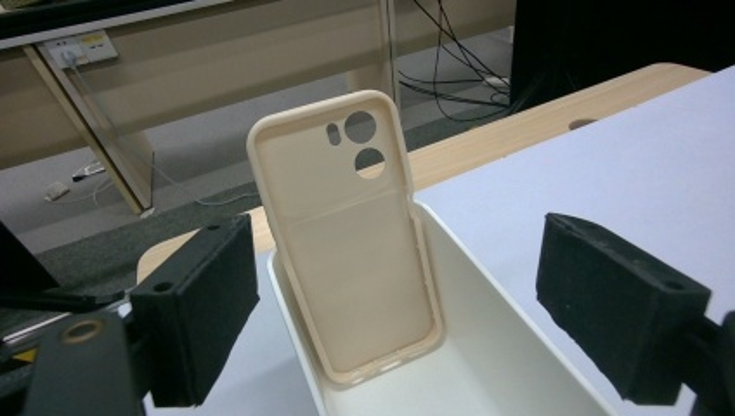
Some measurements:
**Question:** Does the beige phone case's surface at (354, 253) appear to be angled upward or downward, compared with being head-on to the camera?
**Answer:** Down

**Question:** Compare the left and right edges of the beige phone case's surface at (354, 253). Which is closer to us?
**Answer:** Left

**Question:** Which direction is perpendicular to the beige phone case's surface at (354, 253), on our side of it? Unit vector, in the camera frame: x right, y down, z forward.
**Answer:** (0.30, 0.23, -0.93)

